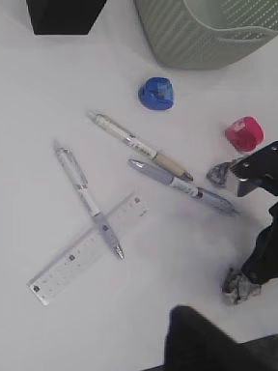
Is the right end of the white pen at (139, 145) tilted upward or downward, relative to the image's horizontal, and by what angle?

Downward by 33°.

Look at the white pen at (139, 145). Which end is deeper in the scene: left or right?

The right end.

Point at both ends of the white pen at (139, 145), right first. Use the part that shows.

(192, 180) and (88, 112)

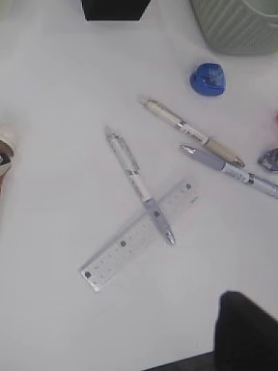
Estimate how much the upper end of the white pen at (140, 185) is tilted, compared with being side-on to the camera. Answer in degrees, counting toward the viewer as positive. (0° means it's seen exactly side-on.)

-7

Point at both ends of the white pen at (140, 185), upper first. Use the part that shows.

(108, 126) and (172, 245)

